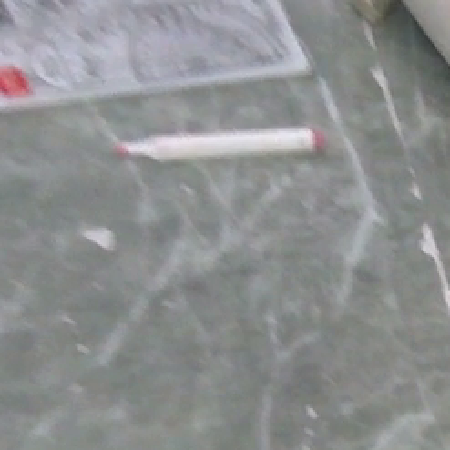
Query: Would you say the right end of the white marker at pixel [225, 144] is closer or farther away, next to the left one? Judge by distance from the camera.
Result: Farther away.
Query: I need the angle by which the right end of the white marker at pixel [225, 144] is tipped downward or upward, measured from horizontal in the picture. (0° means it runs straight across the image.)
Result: 3 degrees upward.
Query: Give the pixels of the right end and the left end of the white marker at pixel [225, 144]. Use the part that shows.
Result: [325, 138] and [117, 150]
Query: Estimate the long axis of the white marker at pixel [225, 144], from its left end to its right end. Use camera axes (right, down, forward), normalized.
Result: (0.96, -0.16, 0.21)
